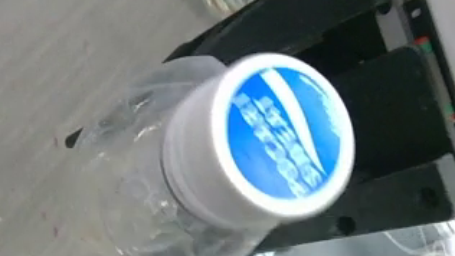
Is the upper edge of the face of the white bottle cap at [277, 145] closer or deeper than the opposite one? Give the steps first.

Normal (right, down, forward): (0.32, -0.23, -0.92)
Result: Deeper

